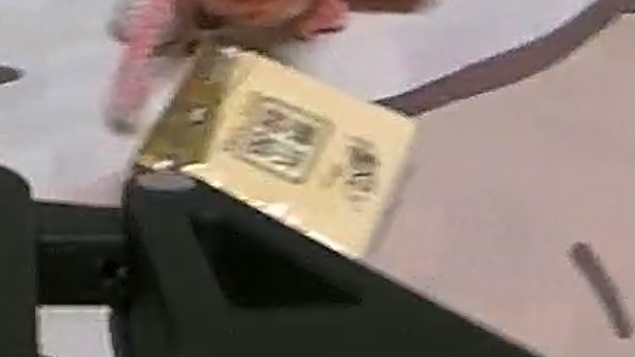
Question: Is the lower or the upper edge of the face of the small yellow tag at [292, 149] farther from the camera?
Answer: Upper

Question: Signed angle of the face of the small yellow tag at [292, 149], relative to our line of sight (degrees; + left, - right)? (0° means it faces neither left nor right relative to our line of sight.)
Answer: -11

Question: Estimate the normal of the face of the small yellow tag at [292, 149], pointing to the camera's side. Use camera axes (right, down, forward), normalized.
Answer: x=0.18, y=-0.52, z=-0.83

